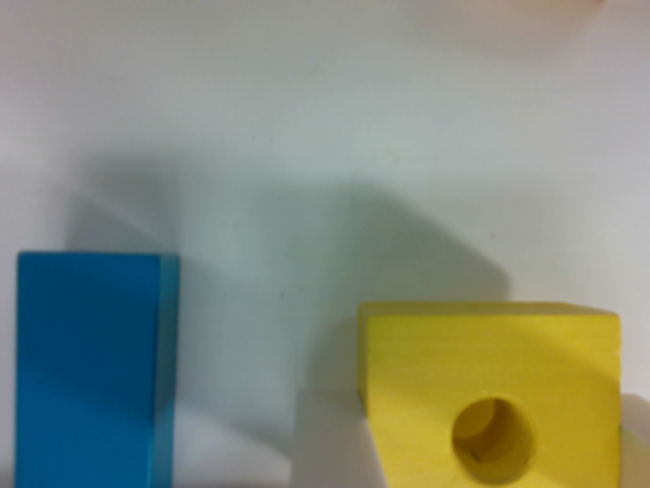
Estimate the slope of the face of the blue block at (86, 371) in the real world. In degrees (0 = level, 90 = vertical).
1°.
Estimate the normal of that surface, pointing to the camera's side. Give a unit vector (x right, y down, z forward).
x=0.04, y=0.03, z=-1.00
